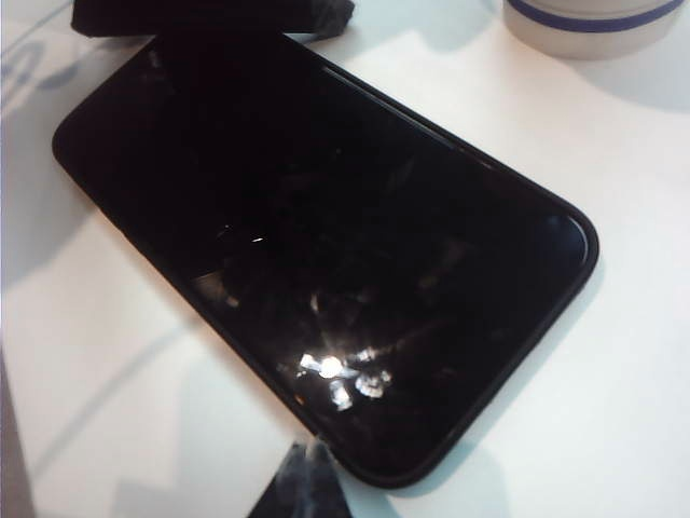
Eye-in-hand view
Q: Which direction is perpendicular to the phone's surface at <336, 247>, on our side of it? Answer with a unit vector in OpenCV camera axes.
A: [-0.24, -0.39, -0.89]
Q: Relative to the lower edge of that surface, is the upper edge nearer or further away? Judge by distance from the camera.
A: further away
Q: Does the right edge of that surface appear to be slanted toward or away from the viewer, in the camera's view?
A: toward the viewer
